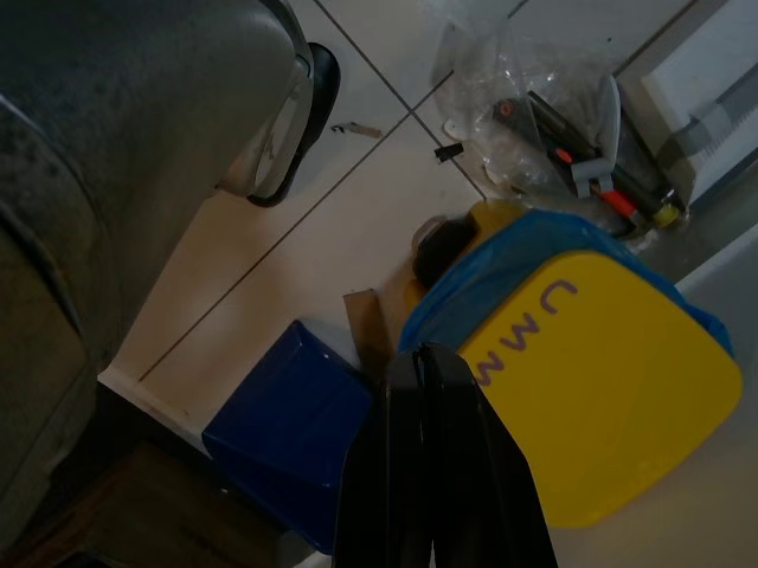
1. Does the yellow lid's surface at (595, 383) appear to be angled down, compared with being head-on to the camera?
Yes
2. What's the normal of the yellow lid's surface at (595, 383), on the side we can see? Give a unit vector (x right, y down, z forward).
[0.00, 0.39, -0.92]
